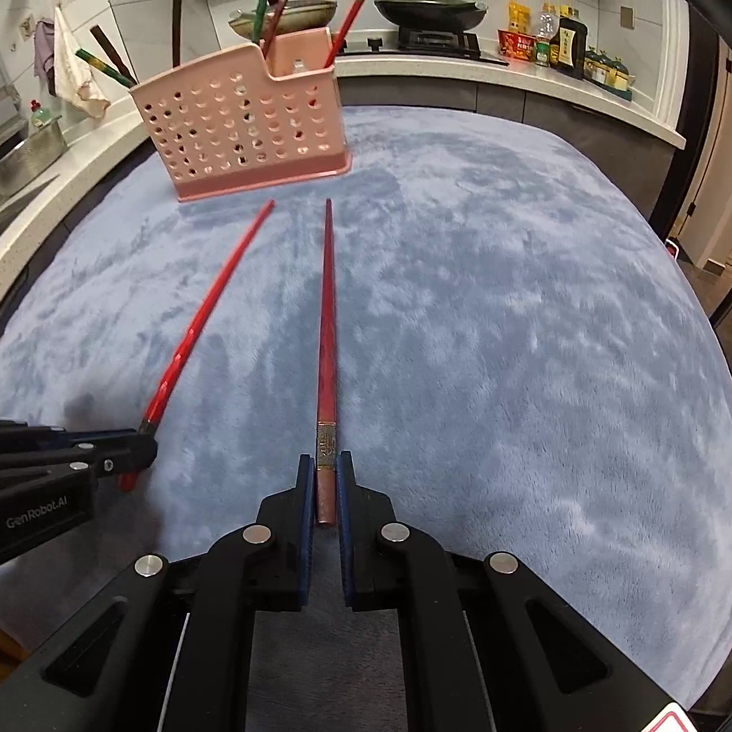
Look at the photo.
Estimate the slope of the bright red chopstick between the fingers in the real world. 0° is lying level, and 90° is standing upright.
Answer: 4 deg
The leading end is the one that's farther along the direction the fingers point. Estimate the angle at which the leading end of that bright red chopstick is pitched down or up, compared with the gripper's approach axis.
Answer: 41 deg up
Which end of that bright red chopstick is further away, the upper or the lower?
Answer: upper
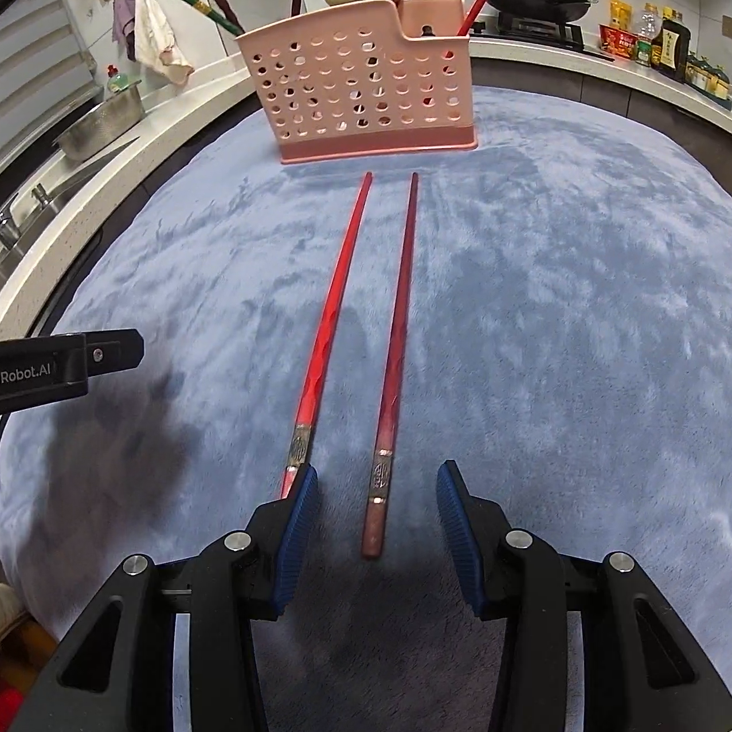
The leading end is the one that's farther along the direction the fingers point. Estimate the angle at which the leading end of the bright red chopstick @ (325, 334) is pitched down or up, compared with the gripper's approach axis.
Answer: 47 deg up
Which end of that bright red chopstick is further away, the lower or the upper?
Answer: upper
